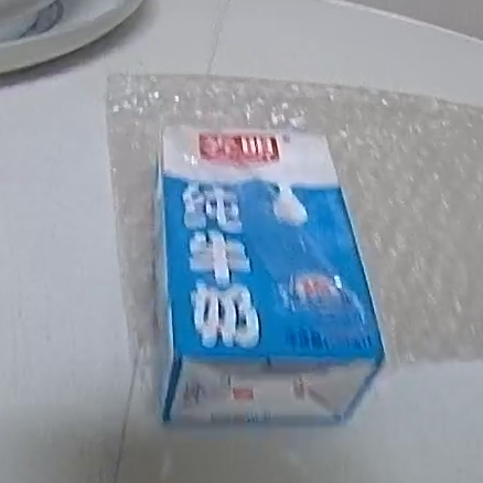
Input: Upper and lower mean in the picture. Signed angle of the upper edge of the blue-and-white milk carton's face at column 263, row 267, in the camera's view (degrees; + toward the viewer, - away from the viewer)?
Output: -41
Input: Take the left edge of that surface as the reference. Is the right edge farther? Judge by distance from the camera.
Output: yes
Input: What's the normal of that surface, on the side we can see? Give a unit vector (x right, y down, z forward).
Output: x=0.19, y=-0.68, z=-0.71
